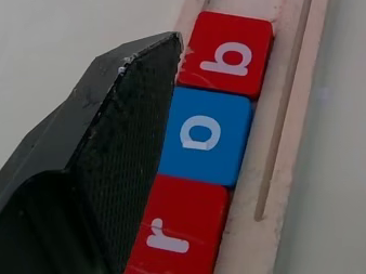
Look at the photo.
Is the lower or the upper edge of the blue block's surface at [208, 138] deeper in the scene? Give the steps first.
Normal (right, down, forward): (-0.21, -0.25, -0.95)
Result: upper
